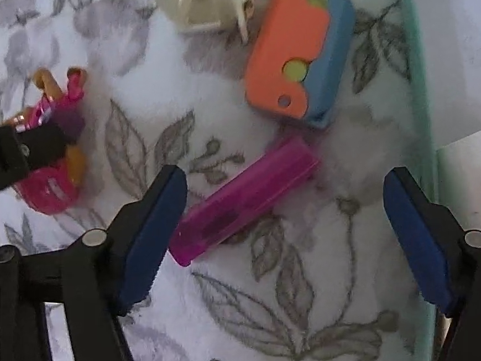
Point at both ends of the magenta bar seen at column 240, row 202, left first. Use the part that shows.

column 169, row 252 and column 310, row 148

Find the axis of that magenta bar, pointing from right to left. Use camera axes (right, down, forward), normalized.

x=-0.78, y=0.60, z=0.15

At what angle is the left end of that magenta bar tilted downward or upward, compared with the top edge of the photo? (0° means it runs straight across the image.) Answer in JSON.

{"direction": "down", "degrees": 37}

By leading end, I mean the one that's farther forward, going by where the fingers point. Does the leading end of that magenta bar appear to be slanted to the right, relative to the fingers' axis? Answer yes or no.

Yes

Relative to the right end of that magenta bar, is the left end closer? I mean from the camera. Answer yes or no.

No

